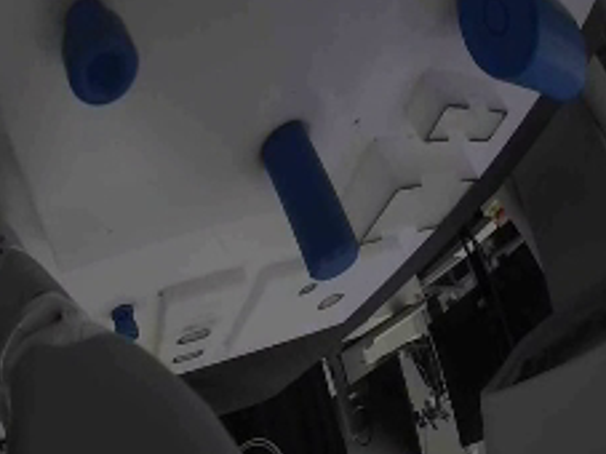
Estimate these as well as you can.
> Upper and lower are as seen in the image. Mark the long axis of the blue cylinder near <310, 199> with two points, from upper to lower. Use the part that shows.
<276, 129> and <339, 273>
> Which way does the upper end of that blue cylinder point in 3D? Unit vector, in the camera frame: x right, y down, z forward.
x=-0.42, y=-0.83, z=0.36
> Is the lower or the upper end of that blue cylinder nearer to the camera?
lower
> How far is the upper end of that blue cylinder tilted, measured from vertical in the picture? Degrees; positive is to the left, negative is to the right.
24
